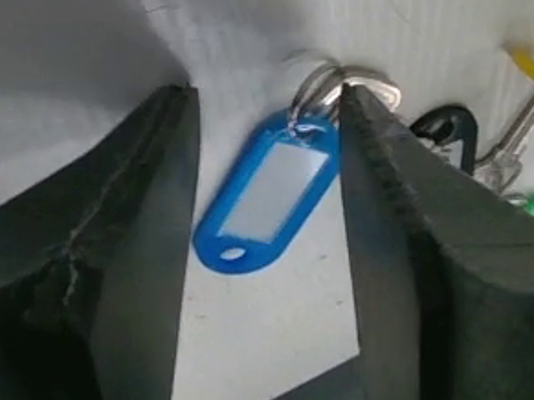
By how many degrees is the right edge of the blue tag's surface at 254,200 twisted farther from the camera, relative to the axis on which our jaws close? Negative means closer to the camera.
28
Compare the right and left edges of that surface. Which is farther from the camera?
right
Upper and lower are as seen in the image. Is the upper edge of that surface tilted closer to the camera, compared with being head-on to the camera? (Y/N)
Y
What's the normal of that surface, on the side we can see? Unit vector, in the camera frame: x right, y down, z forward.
[0.46, 0.70, -0.54]
